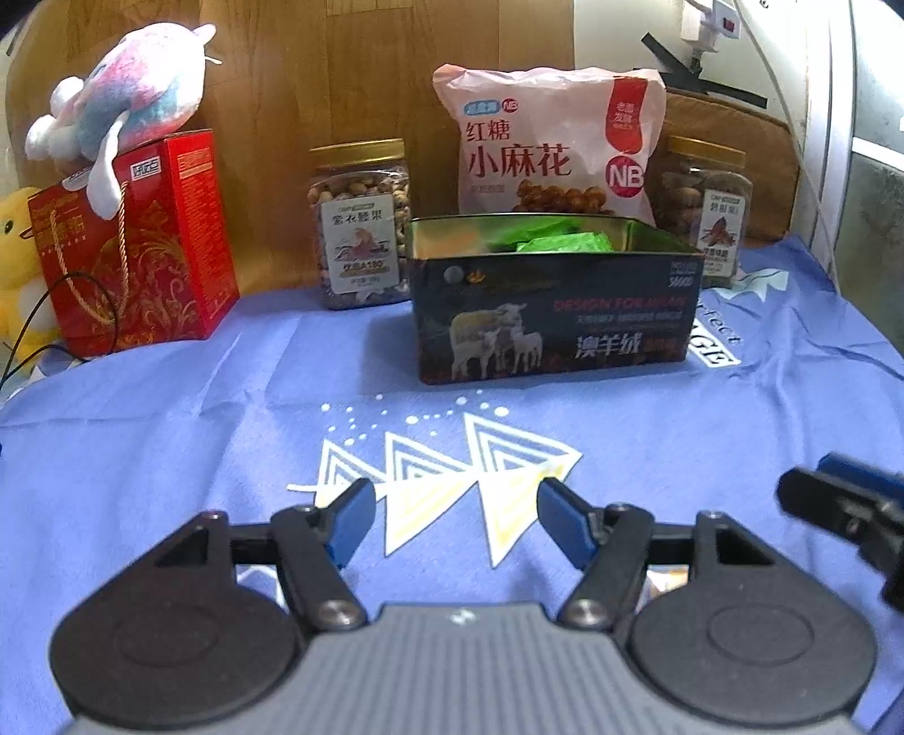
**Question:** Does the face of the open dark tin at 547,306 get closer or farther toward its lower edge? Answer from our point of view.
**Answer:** farther

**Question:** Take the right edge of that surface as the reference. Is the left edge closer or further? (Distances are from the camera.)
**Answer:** closer

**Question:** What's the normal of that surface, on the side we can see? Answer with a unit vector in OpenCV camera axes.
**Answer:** x=0.11, y=0.51, z=-0.85

